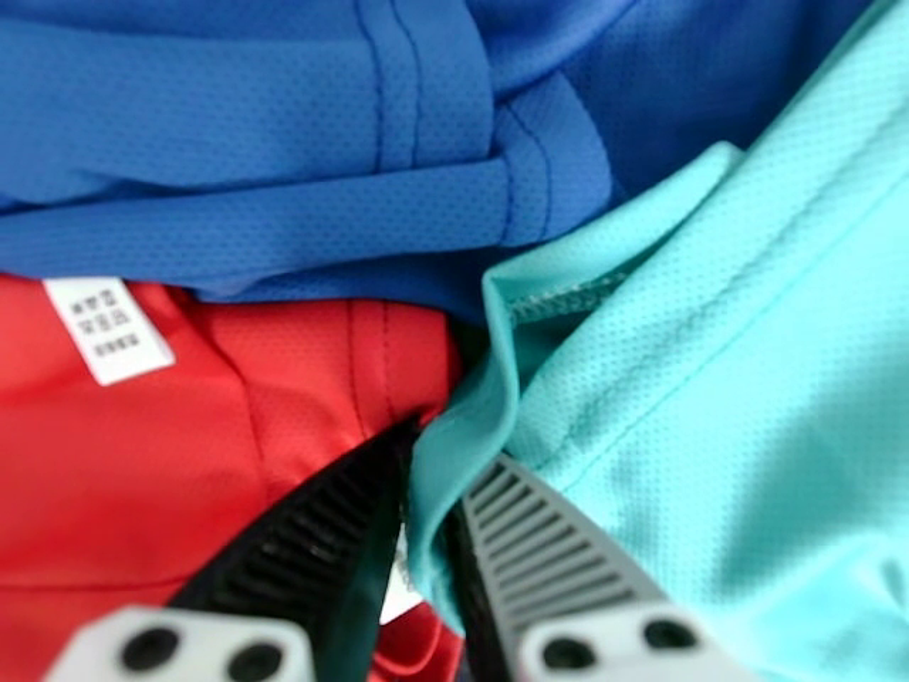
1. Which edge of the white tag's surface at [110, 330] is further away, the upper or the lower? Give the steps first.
Normal (right, down, forward): [-0.06, 0.26, -0.96]
Result: The lower edge
